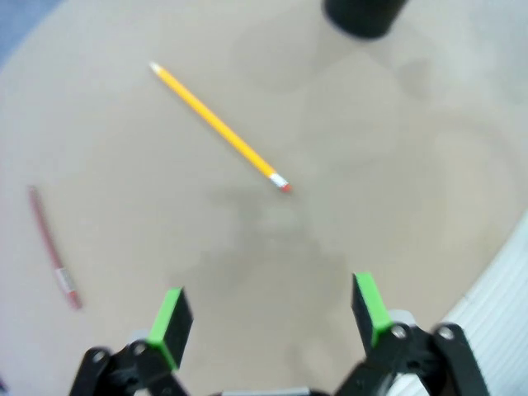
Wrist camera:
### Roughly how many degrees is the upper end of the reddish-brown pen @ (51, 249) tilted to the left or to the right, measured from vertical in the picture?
to the left by 21 deg

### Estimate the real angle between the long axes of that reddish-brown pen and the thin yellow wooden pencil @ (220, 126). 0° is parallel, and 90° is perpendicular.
18 deg

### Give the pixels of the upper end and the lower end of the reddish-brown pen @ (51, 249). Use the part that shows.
(30, 186) and (78, 309)

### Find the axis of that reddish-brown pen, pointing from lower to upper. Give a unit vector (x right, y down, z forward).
(-0.46, -0.88, 0.05)

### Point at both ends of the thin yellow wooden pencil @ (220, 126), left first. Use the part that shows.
(150, 63) and (288, 190)

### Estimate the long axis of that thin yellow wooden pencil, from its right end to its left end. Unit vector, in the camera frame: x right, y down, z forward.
(-0.72, -0.69, 0.04)

